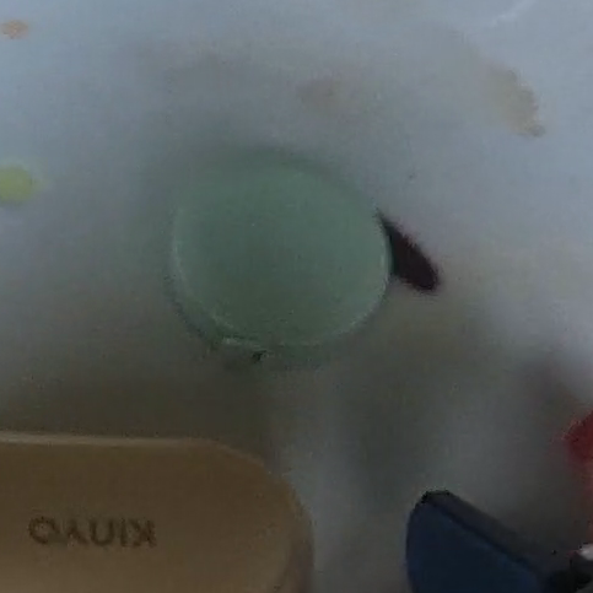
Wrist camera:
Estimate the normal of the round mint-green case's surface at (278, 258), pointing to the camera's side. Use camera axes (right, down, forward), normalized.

[0.21, -0.49, -0.85]

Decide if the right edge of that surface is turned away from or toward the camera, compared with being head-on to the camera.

Away from the camera

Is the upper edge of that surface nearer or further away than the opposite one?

Further away

